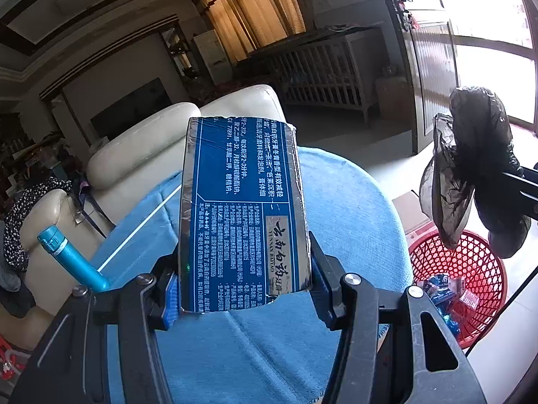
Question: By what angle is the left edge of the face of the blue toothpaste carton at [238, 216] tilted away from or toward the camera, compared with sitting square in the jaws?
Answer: Toward by 7 deg

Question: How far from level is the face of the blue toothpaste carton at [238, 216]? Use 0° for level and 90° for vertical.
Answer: 48 deg

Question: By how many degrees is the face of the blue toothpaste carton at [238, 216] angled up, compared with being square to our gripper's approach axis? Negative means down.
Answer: 37

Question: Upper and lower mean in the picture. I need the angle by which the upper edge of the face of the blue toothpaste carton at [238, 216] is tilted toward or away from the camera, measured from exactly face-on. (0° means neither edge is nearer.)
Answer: Away by 11 deg

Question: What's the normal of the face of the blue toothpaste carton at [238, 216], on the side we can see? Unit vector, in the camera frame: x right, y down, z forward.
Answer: x=0.23, y=-0.26, z=-0.94

